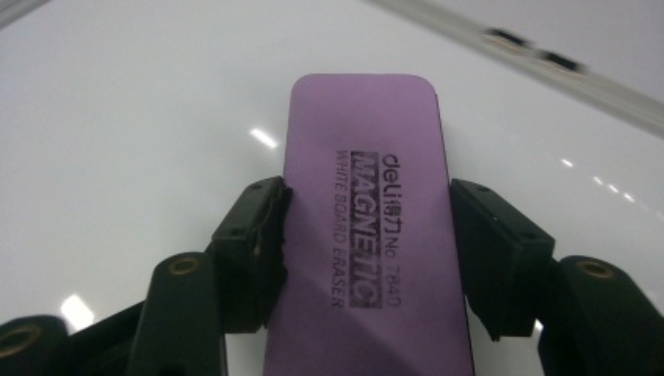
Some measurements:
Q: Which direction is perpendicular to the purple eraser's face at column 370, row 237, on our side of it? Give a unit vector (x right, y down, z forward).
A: x=-0.01, y=-0.40, z=-0.91
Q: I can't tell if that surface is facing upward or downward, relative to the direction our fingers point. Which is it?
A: Upward.
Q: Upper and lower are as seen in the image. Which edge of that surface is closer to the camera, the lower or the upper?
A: The lower edge.
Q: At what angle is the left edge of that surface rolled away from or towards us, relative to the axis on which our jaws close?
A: 1° away from us.
